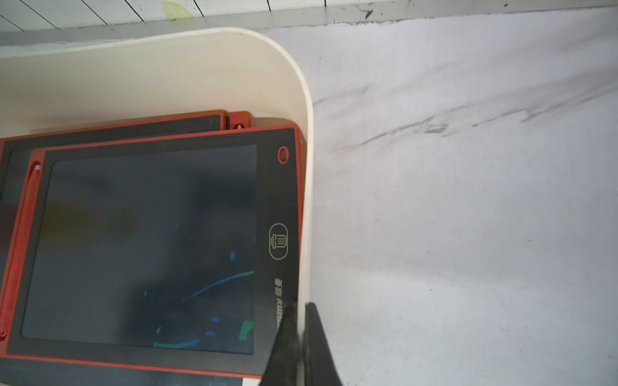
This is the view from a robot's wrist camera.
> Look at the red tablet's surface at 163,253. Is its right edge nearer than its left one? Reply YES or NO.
YES
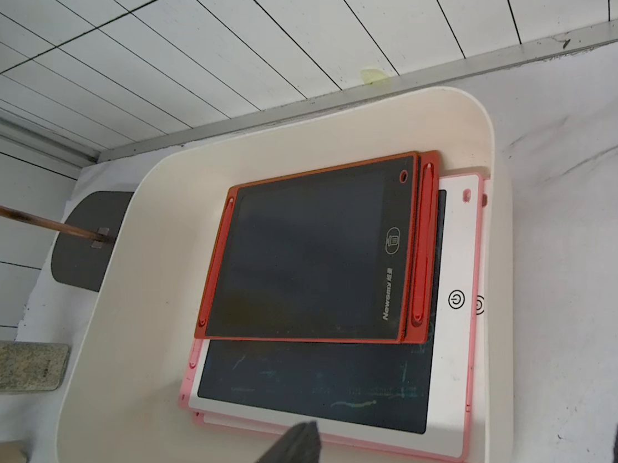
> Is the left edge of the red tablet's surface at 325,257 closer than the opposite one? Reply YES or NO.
NO
